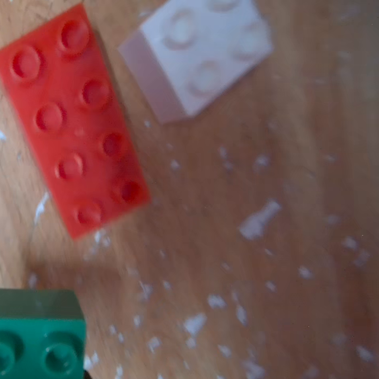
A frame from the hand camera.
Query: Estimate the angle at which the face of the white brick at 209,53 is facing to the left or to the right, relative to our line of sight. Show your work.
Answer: Normal (right, down, forward): (0.53, 0.20, -0.82)
Result: 34 degrees right
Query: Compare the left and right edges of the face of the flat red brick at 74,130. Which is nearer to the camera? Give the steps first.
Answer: Normal (right, down, forward): (0.53, 0.15, -0.83)
Result: left
